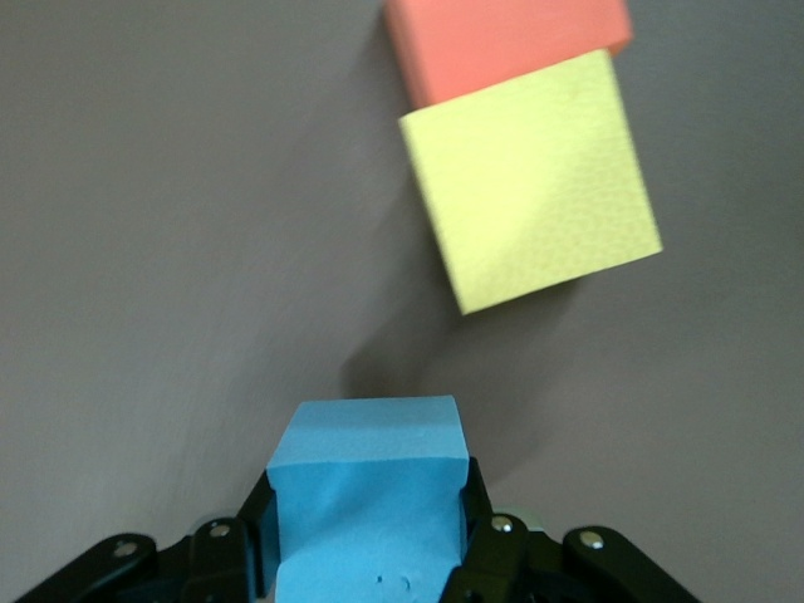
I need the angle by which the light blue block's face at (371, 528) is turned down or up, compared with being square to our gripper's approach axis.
Up by 5 degrees
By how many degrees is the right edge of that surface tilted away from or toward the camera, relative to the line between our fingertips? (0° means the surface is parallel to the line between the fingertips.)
Away by 1 degree
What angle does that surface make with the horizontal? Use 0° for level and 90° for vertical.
6 degrees
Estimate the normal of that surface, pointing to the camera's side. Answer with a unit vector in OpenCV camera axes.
(0.02, 0.02, -1.00)
